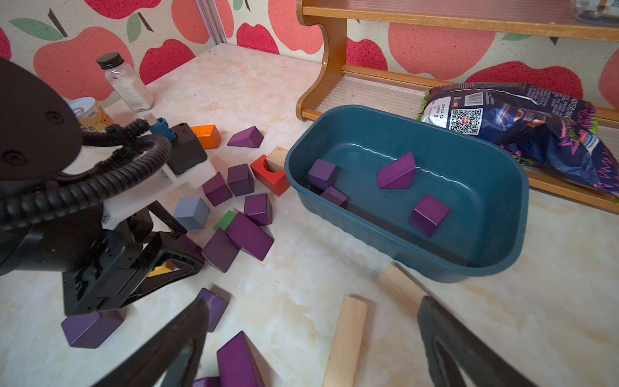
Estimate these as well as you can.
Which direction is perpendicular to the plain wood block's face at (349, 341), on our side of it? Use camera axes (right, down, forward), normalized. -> (-0.13, -0.59, -0.79)
